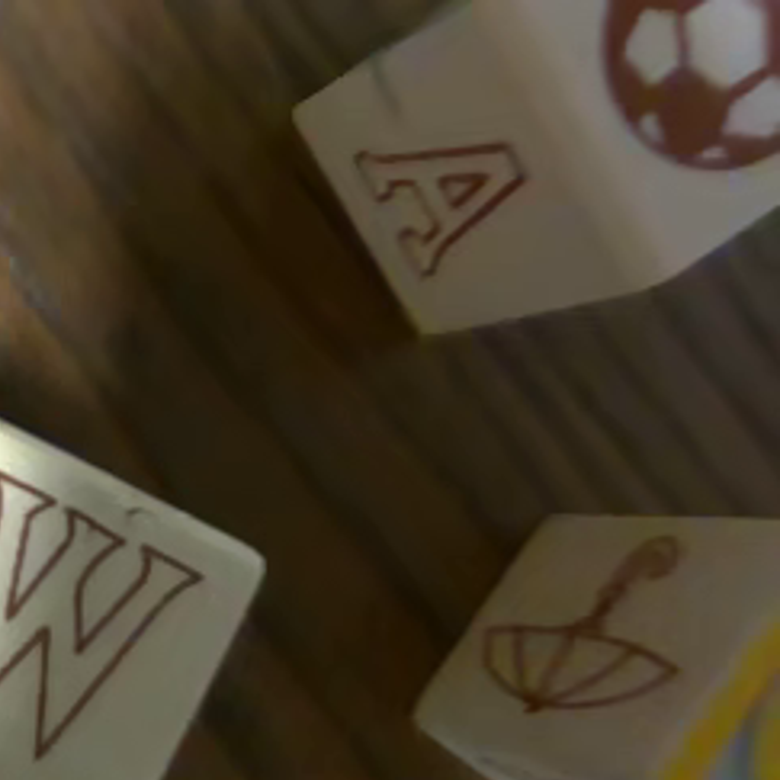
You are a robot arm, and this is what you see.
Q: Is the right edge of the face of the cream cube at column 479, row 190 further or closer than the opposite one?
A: closer
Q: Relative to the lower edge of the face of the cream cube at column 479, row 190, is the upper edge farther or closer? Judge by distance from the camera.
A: closer
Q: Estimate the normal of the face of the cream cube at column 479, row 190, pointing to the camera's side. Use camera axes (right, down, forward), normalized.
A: (-0.64, 0.56, -0.53)
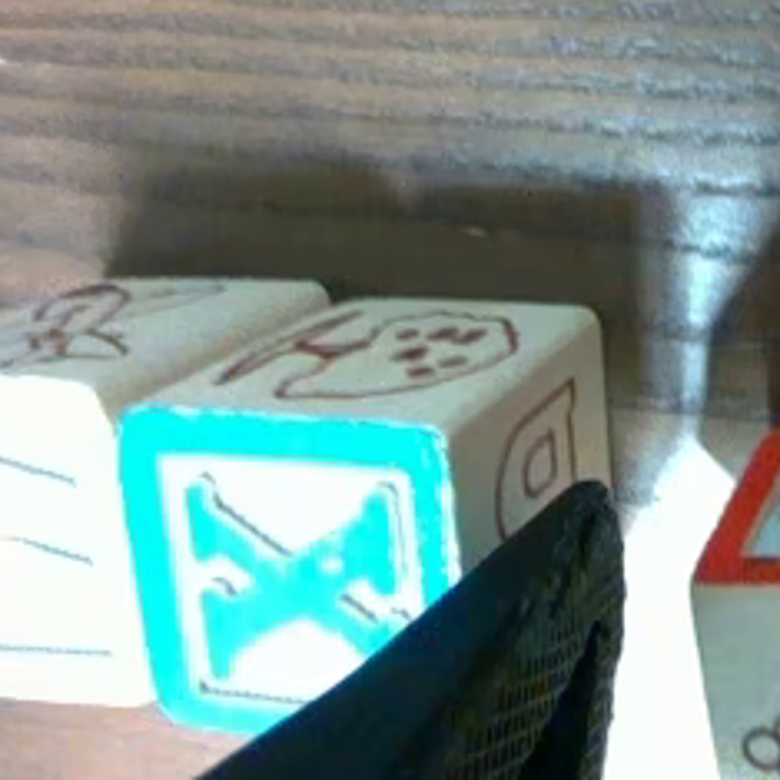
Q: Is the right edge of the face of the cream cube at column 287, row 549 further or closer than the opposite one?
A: closer
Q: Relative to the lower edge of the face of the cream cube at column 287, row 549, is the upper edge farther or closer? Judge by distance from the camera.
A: closer
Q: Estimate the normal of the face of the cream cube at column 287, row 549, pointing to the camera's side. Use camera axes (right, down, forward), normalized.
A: (-0.52, 0.34, -0.79)
